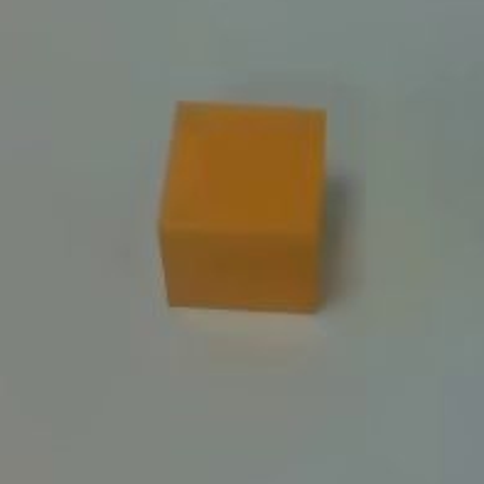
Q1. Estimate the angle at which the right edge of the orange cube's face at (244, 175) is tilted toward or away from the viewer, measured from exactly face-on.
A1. 2° toward the viewer

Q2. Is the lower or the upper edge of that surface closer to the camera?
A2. the lower edge

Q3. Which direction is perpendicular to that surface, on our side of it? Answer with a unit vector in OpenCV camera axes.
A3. [-0.02, -0.57, -0.82]

